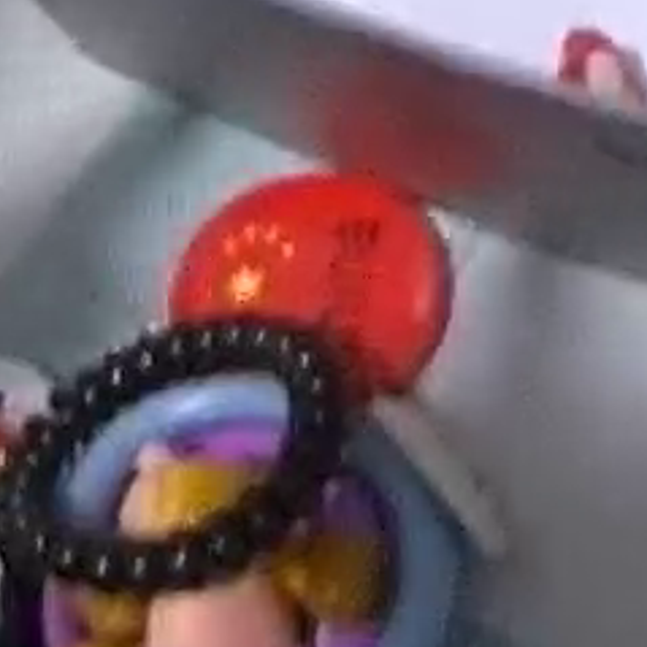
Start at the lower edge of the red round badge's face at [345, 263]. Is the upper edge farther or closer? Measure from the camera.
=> farther
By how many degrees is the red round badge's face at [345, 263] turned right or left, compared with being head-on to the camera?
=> 22 degrees left
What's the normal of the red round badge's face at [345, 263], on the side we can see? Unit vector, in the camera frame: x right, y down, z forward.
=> x=-0.36, y=-0.33, z=-0.87
